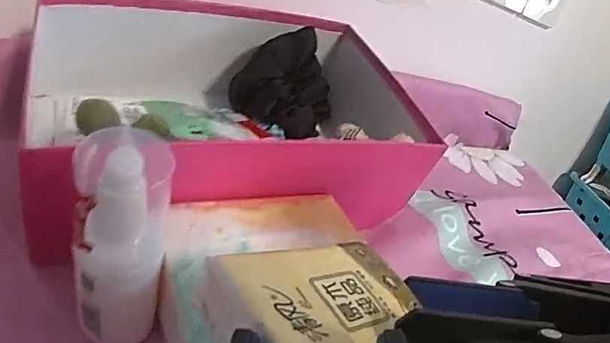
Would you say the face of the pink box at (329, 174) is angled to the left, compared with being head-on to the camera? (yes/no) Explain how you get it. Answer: Normal (right, down, forward): x=0.42, y=0.66, z=-0.62
Result: No
